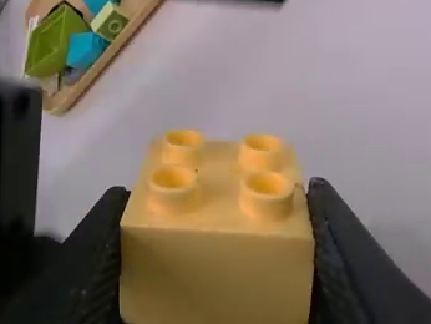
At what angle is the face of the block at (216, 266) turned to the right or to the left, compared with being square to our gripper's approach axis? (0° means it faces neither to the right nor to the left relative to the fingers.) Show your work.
Normal (right, down, forward): (-0.05, 0.52, -0.85)
Fingers: (0.00, -0.65, 0.76)
Result: 3° left
